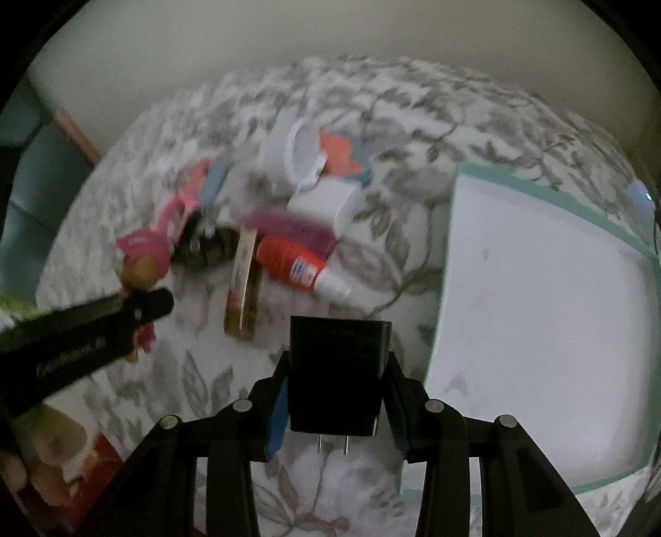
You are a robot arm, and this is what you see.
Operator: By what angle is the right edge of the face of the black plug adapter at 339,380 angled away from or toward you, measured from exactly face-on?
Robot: 1 degree toward
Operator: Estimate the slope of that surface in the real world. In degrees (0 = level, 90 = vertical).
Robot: 24 degrees
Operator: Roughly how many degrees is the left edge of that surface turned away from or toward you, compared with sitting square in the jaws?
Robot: 2 degrees away
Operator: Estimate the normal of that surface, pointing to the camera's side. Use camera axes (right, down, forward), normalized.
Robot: [-0.05, -0.01, -1.00]
